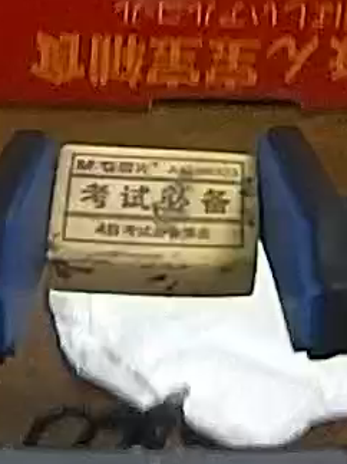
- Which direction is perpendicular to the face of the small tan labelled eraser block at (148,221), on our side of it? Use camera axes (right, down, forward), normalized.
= x=0.01, y=-0.48, z=-0.88
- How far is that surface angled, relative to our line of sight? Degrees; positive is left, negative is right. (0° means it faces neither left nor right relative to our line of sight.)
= 0
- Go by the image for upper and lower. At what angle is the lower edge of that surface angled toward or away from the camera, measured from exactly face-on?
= Toward by 29°.
